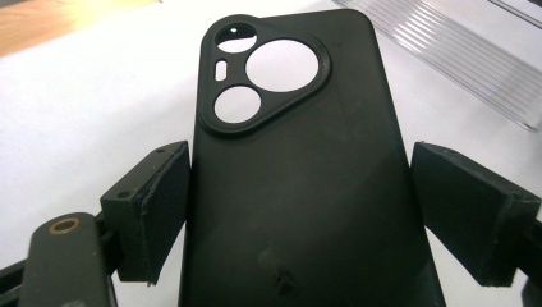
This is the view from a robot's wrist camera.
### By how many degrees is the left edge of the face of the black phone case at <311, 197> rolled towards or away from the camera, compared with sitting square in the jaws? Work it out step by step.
Normal (right, down, forward): [-0.07, -0.37, -0.93]
Line between the fingertips: [1.00, 0.00, 0.00]
Result: away from the camera by 4 degrees

